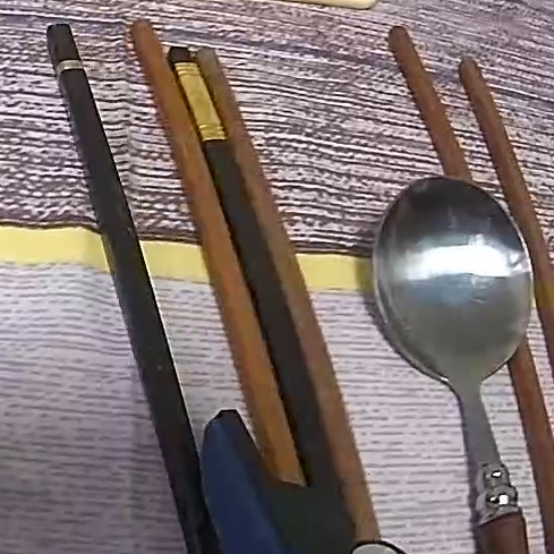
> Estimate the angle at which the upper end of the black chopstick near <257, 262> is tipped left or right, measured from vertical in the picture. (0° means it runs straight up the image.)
Left by 18°
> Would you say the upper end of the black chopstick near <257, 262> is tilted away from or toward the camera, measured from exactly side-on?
Away from the camera
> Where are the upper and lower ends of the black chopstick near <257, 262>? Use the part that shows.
<177, 44> and <322, 484>
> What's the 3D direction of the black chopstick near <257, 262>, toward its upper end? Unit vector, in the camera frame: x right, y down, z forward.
[-0.29, -0.83, 0.48]
